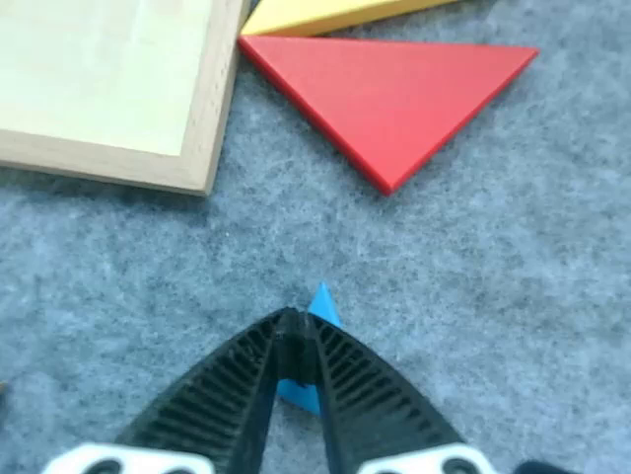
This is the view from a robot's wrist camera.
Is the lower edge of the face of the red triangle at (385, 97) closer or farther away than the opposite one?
Closer

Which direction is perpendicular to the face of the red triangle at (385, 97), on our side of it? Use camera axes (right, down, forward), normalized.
x=-0.01, y=-0.18, z=-0.98

